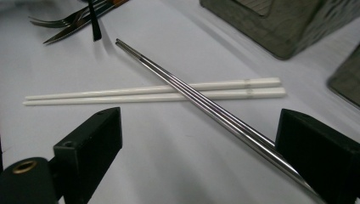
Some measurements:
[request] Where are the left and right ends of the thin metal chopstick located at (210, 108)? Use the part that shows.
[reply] (116, 39) and (326, 193)
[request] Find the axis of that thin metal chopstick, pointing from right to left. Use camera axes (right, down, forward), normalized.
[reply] x=-0.71, y=-0.56, z=0.44
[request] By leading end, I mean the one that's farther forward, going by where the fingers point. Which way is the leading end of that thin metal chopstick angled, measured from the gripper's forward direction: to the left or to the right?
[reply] Left
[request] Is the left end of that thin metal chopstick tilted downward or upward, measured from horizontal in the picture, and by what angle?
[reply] Up by 36°
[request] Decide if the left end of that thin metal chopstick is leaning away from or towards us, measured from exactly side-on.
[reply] Away
